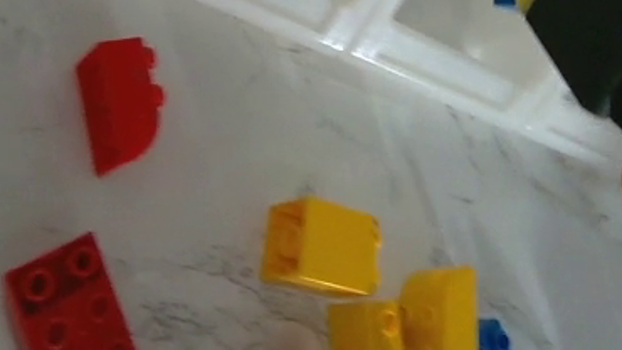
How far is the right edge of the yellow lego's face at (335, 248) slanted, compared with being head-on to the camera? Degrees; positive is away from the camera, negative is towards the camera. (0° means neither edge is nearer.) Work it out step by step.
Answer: Normal (right, down, forward): (0.52, -0.15, -0.84)
Result: 34
